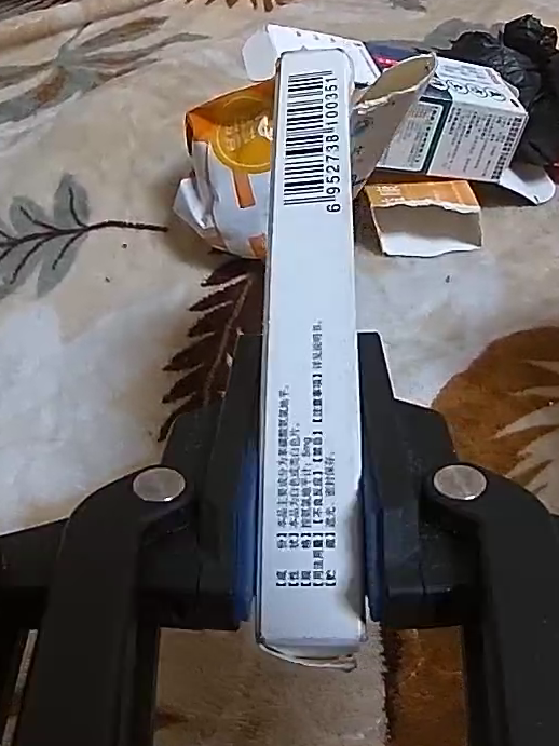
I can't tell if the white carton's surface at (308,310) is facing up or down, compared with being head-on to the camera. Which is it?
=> up
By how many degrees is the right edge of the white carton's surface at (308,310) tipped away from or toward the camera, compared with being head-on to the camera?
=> toward by 6 degrees
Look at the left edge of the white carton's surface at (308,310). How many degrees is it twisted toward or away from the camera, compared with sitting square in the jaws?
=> away by 6 degrees
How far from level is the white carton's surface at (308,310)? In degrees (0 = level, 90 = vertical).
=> 18 degrees
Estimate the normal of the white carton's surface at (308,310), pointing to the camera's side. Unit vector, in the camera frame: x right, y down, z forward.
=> (-0.13, -0.37, -0.92)
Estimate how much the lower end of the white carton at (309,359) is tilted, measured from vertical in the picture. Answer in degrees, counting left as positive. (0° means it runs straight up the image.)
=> 0
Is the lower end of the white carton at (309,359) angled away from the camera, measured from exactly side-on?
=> no
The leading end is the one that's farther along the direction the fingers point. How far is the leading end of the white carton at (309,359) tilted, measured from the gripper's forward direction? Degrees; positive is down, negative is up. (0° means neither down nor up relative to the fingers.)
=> -36
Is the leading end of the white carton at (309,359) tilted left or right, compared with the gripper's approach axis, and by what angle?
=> 0 degrees
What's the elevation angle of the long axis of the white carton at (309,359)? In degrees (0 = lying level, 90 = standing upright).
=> 16 degrees
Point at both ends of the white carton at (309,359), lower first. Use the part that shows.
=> (311,666) and (307,49)
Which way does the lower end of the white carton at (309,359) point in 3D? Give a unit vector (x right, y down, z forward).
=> (-0.02, 0.92, -0.38)
